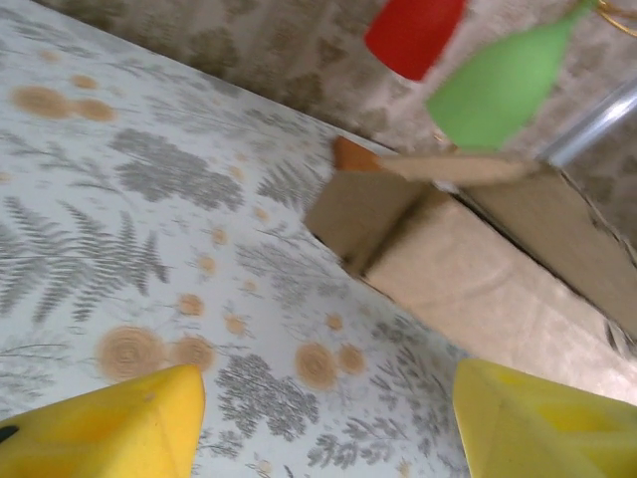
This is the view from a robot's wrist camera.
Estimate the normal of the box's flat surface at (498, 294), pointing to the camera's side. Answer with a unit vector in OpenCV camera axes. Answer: [0.05, 0.39, -0.92]
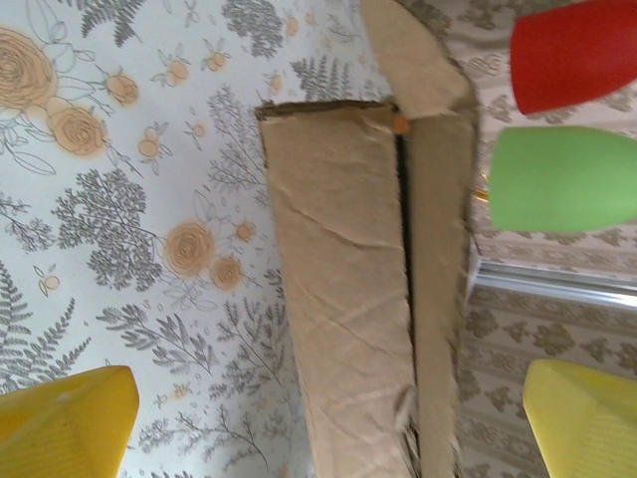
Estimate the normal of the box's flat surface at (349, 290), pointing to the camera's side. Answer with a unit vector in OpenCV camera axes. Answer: [-0.30, 0.30, -0.90]
